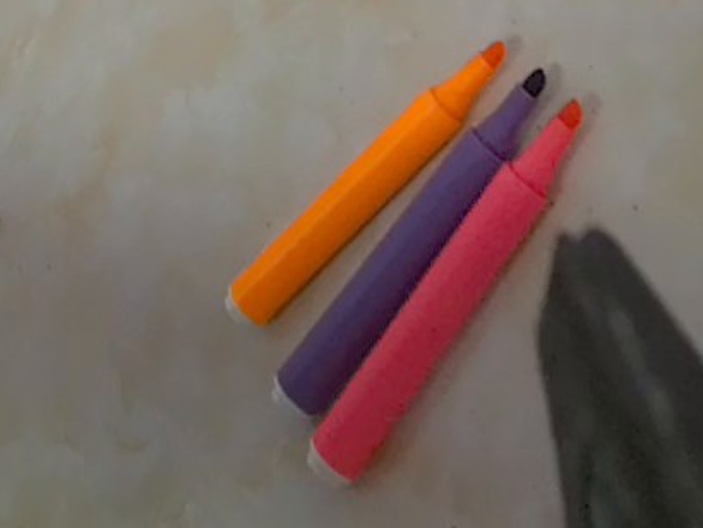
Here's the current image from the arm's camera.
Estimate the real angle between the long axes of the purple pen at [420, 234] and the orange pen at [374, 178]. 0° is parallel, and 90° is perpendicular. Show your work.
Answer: Ends: upper [543, 71]; lower [288, 410]
Axis, lower to upper (right, down, forward): [0.64, -0.71, -0.28]
Other ends: upper [505, 47]; lower [236, 316]
Other axis, lower to upper: [0.72, -0.60, -0.36]
Result: 9°
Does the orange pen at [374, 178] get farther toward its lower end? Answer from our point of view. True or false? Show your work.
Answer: Ends: lower [236, 316]; upper [505, 47]
Axis, upper to lower (right, down, forward): [-0.72, 0.60, 0.36]
Result: true
